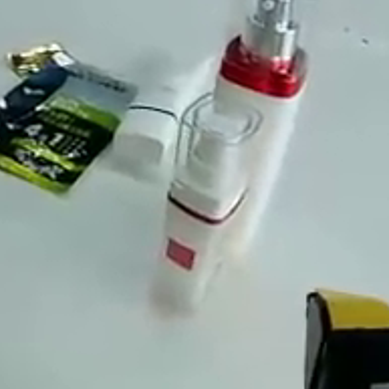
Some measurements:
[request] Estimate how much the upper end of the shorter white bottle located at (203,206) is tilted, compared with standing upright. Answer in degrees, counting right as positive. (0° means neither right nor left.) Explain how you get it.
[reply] Ends: upper (225,98); lower (173,312)
Axis, lower to upper (right, down, forward): [0.15, -0.75, -0.64]
Up: [0.13, -0.69, -0.72]
Result: 1
